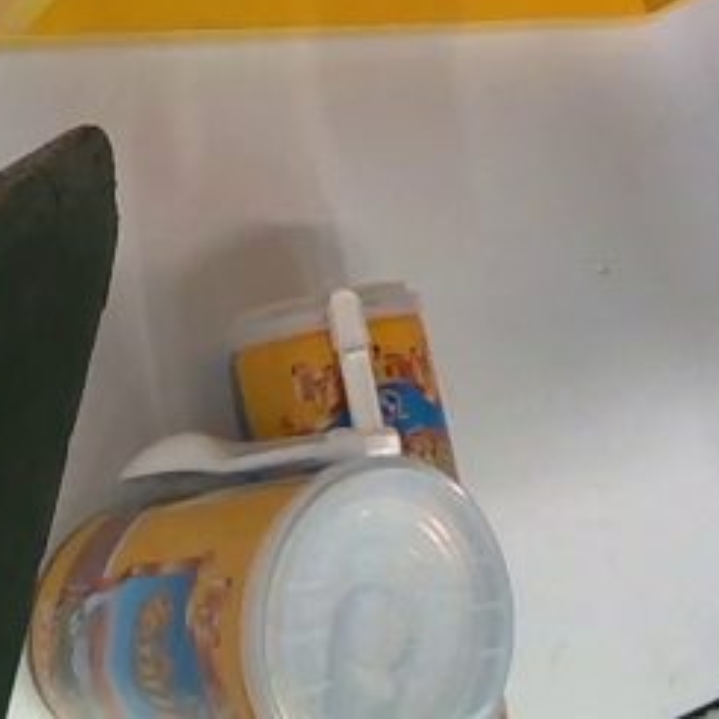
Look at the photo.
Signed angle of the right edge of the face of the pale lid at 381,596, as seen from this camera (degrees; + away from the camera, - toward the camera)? 30
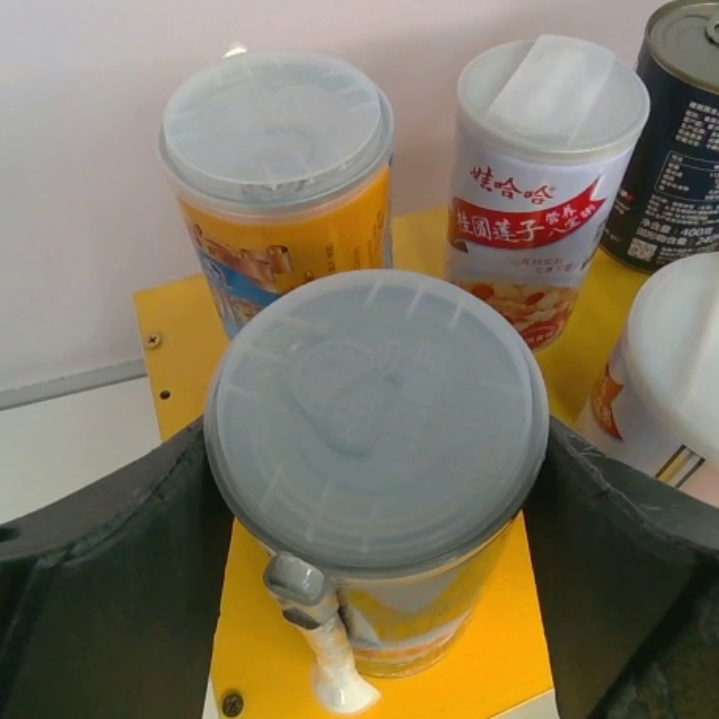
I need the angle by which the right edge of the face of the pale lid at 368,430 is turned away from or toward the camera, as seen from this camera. toward by 3°
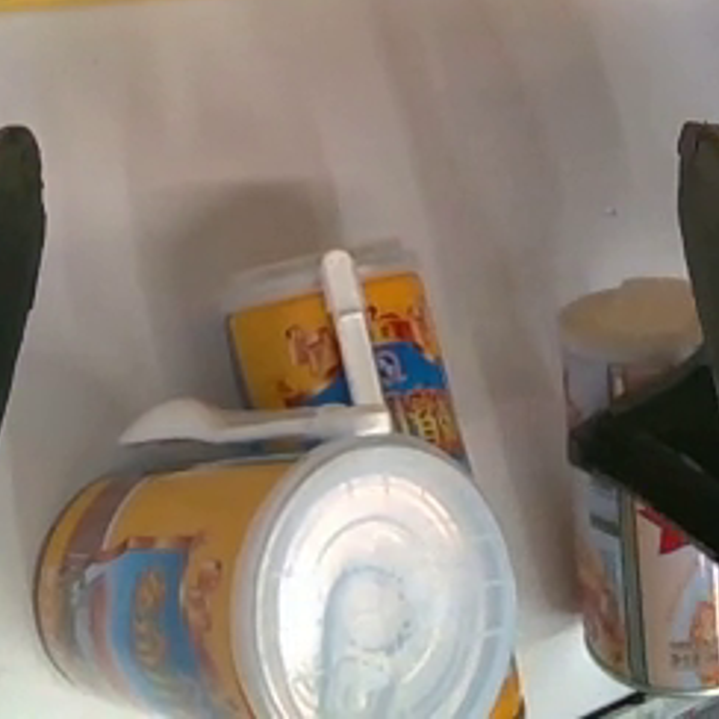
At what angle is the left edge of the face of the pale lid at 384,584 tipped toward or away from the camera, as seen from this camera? toward by 28°
